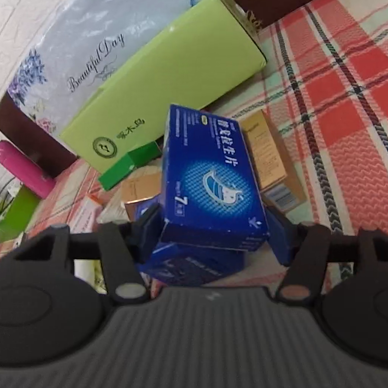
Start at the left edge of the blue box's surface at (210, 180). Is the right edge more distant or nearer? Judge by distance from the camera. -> More distant.
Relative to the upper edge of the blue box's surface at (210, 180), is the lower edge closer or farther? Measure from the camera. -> Closer.
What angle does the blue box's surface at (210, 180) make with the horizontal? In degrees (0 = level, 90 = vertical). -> 51 degrees.
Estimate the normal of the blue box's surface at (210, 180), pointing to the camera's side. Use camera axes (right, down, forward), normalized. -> x=0.18, y=-0.64, z=-0.75
